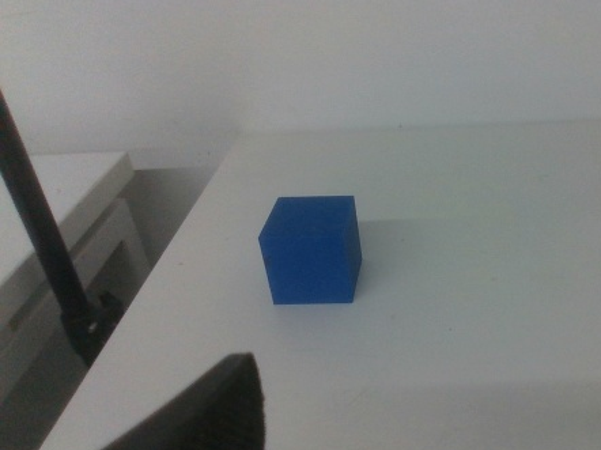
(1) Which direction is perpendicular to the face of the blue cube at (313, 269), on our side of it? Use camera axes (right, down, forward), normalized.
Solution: (-0.16, 0.55, -0.82)
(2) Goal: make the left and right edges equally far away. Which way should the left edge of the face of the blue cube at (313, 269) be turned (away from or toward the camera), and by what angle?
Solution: Turn it toward the camera by 10°.
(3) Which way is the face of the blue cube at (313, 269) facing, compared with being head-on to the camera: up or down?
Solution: Down.
